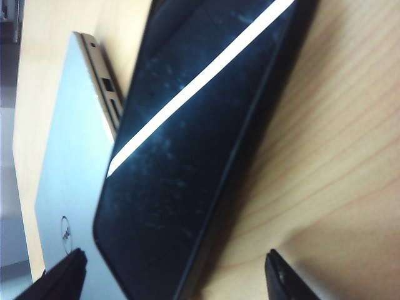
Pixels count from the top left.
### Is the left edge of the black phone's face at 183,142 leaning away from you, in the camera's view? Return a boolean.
True

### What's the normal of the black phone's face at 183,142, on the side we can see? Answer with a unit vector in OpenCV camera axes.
x=-0.69, y=-0.01, z=-0.73

